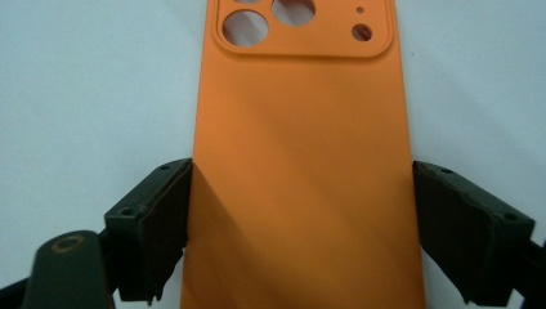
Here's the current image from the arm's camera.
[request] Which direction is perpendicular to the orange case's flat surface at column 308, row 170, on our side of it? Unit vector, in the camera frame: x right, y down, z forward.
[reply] [-0.01, -0.20, -0.98]
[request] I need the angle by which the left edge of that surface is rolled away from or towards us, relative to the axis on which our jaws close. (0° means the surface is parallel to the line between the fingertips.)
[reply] Away from us by 1 degree.
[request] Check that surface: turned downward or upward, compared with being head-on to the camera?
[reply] Upward.
